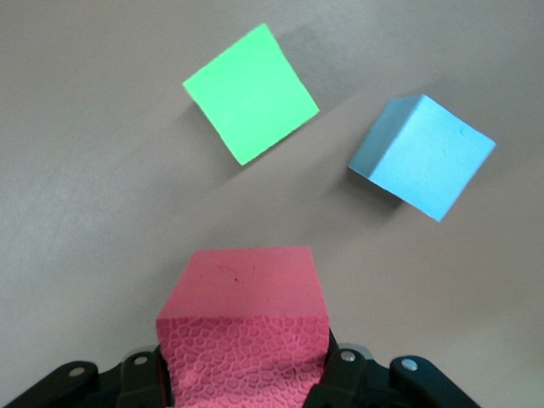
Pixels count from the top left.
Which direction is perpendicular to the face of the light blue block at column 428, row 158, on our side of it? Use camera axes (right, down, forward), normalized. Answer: (0.03, 0.25, -0.97)
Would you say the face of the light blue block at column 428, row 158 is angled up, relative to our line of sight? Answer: No.
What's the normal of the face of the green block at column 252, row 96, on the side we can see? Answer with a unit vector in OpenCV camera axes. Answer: (0.03, 0.25, -0.97)
